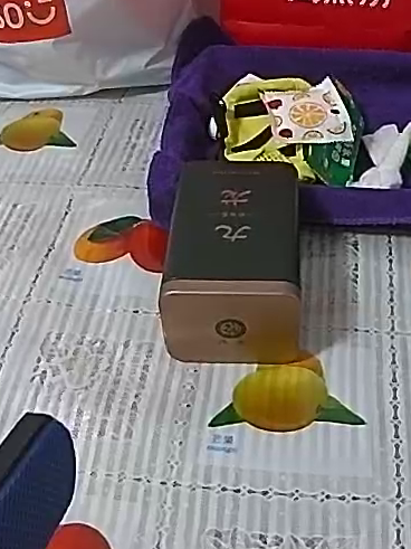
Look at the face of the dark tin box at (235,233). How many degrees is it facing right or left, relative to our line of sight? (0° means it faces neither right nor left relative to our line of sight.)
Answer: 3° left
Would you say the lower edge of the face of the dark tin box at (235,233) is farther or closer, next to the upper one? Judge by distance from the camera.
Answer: closer
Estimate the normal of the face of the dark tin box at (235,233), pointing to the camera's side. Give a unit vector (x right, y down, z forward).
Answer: x=-0.07, y=-0.68, z=-0.73
